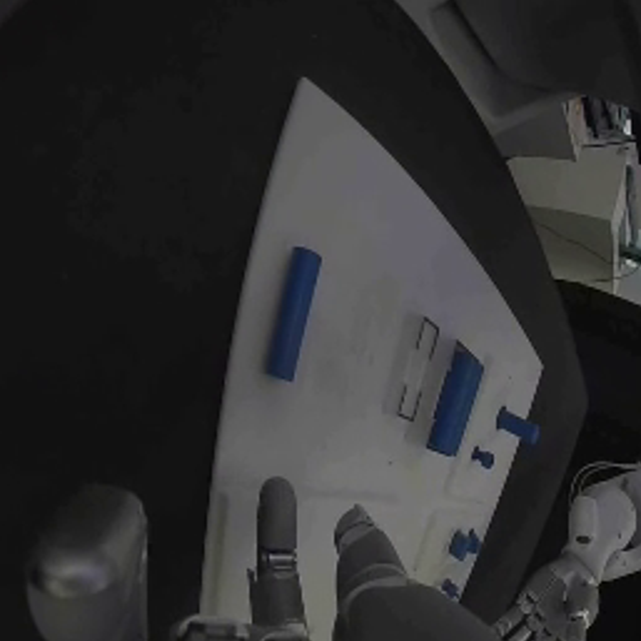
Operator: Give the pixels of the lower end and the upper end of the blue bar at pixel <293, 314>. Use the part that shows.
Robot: <278, 379> and <308, 249>
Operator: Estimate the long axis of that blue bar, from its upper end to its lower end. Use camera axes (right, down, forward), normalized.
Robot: (-0.28, 0.95, -0.12)
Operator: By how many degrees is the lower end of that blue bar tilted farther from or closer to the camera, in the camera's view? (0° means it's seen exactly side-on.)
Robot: 7° closer
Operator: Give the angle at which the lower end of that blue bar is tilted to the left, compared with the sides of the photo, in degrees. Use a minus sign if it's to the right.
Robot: 13
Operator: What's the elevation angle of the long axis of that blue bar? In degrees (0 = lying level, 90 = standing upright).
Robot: 1°
